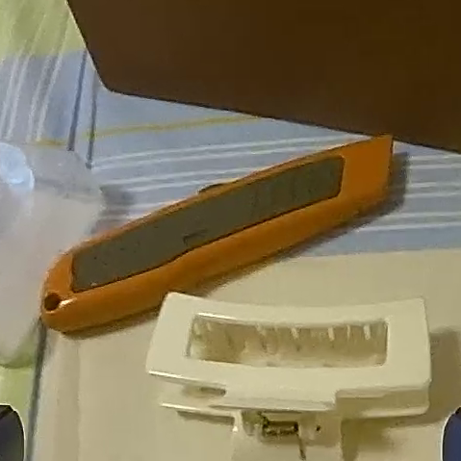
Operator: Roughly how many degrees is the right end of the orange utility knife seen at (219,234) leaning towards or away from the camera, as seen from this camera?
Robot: away from the camera by 5 deg
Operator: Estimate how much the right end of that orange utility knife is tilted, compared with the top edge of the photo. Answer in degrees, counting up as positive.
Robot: 23
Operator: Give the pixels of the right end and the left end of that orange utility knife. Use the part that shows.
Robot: (400,157) and (38,312)
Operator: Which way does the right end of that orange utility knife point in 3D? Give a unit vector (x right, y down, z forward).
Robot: (0.92, -0.39, 0.10)
